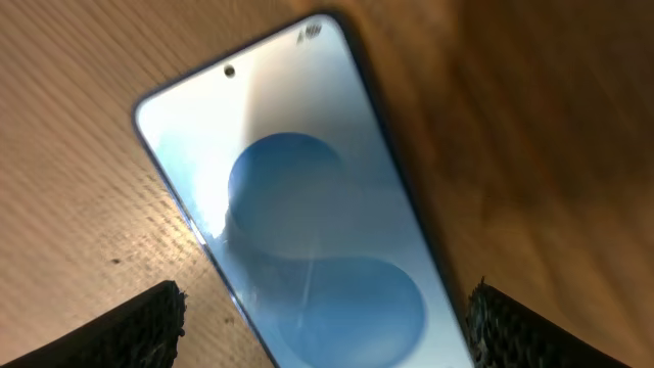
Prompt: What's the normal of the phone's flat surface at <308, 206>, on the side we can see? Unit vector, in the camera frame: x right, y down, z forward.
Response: (-0.04, 0.24, -0.97)

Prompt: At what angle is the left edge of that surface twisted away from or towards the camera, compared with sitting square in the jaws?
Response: Away by 2°

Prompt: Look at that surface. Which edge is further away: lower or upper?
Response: Lower

